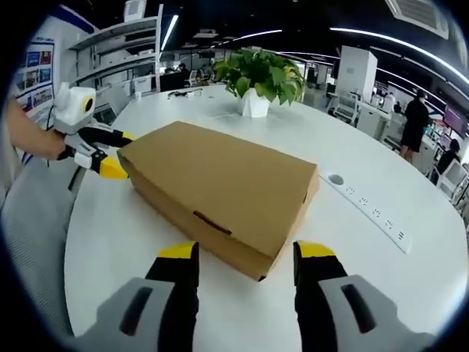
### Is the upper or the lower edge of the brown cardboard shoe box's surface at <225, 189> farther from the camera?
The upper edge.

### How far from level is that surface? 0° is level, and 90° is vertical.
2 deg.

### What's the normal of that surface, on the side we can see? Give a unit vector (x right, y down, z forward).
x=-0.01, y=-0.77, z=-0.64

